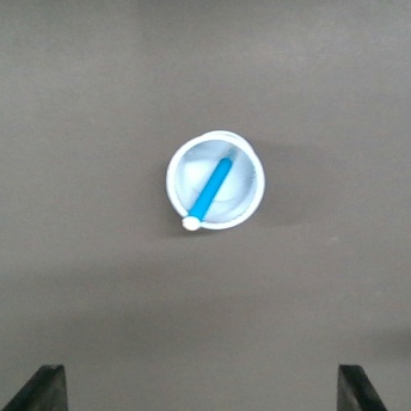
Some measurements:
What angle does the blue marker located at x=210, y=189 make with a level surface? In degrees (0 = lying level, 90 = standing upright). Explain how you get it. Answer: Ends: upper x=234, y=149; lower x=188, y=230
Axis, lower to upper (right, down, forward): x=0.38, y=-0.67, z=0.64
Up: x=-0.07, y=0.18, z=-0.98
Result: 51 degrees.
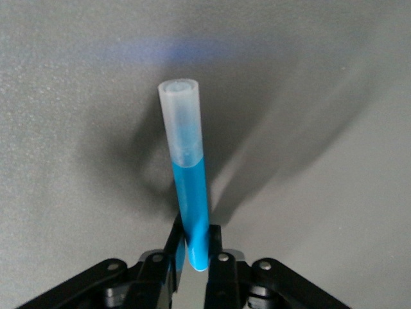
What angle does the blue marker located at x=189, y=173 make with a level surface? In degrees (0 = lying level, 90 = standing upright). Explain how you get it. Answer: Ends: lower x=201, y=271; upper x=178, y=79
Axis, upper to lower (right, down, forward): x=0.06, y=0.82, z=0.58
Up: x=0.25, y=0.59, z=-0.77
Result: 3 degrees.
